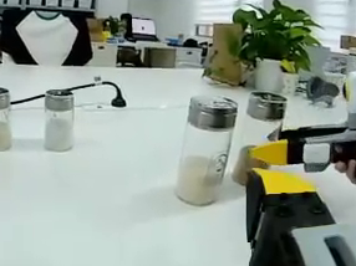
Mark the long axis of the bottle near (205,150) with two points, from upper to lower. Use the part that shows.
(214,96) and (192,204)
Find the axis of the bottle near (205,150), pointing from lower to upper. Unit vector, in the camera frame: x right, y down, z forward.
[0.13, -0.93, -0.35]
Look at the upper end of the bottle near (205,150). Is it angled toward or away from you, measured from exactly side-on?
toward
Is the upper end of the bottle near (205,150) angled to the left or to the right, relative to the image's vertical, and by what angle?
11 degrees right
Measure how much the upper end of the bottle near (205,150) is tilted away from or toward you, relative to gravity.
2 degrees away
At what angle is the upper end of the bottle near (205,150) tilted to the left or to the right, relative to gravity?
1 degree left
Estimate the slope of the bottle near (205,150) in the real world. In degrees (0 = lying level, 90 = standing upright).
88 degrees
